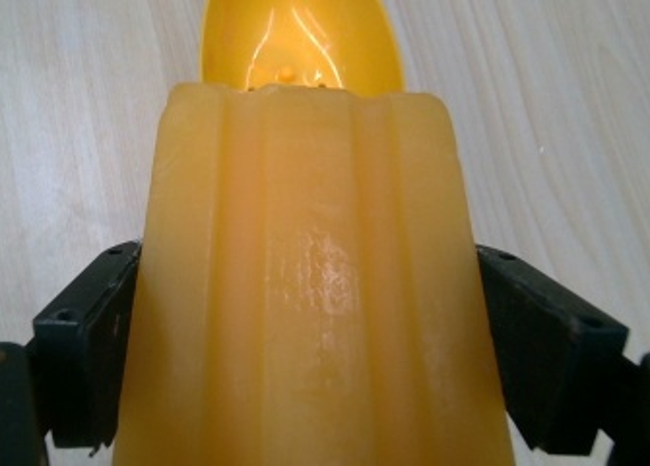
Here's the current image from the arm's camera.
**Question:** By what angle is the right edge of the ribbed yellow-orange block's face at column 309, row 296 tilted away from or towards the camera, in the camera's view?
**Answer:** 7° away

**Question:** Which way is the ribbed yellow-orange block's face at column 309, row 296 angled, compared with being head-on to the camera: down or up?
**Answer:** Up

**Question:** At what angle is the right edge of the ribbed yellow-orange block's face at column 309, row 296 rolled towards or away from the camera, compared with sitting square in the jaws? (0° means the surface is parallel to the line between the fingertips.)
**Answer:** 0°

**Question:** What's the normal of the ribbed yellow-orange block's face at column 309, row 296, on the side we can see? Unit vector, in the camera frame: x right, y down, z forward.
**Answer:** (0.15, -0.32, -0.94)

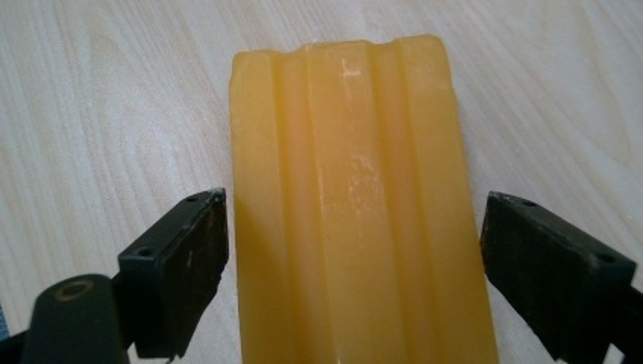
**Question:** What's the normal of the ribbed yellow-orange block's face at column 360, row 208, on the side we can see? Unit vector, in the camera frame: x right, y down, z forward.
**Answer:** (0.01, -0.16, -0.99)

